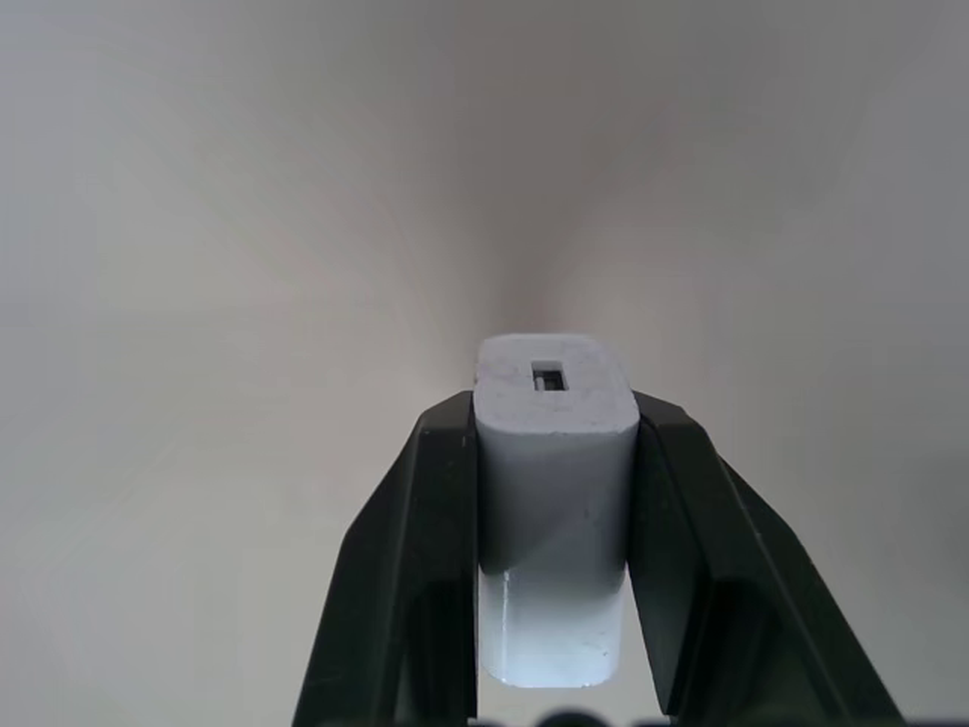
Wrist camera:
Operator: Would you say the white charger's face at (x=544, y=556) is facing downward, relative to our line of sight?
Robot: Yes.
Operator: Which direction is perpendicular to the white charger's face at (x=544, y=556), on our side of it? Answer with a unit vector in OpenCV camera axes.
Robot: [-0.01, 0.39, -0.92]
